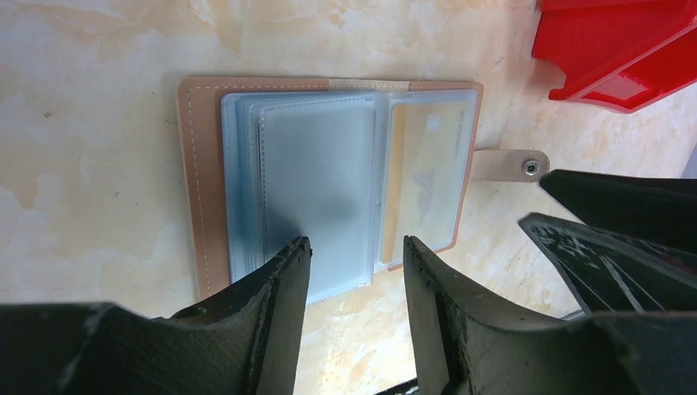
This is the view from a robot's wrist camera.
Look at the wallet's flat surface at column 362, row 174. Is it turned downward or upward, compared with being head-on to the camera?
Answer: downward
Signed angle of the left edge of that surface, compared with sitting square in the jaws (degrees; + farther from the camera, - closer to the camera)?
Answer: -36
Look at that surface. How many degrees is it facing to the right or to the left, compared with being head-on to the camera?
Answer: to the right by 39°
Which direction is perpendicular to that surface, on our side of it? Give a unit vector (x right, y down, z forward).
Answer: (0.57, 0.31, -0.76)
